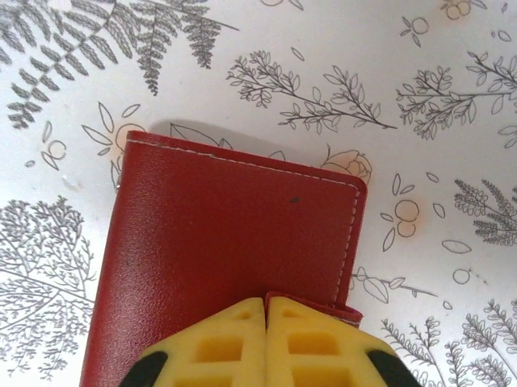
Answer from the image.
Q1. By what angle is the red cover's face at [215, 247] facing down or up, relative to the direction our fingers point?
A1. Up by 23°

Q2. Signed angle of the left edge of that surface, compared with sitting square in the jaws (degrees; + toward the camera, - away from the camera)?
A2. 3

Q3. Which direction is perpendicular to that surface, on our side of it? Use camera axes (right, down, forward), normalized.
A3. (0.04, 0.03, -1.00)

